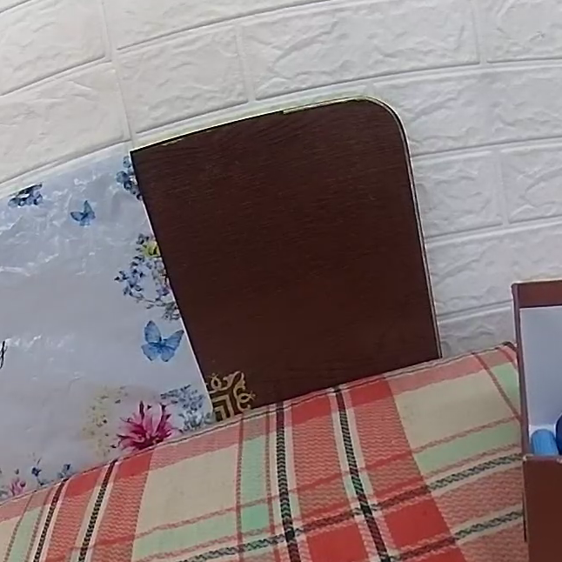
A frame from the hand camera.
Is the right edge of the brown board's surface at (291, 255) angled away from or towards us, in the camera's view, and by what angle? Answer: away by 4 deg
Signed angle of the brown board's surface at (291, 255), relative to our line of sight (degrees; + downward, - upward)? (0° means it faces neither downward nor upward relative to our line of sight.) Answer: 9
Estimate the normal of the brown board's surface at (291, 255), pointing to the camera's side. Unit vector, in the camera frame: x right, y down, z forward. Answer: (0.06, 0.20, -0.98)
